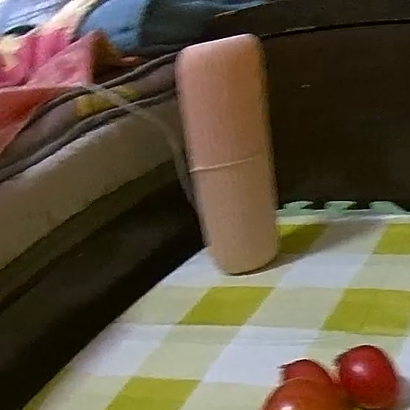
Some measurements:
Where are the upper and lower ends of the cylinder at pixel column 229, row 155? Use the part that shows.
column 219, row 39 and column 246, row 274

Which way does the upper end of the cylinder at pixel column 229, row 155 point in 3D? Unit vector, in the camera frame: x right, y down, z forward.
[-0.20, -0.94, -0.27]

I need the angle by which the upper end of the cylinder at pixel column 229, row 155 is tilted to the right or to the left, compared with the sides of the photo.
6 degrees left.

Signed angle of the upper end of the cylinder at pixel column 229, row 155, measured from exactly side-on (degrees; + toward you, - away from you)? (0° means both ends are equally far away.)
12

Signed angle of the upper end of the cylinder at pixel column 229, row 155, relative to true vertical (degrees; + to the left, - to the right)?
-3

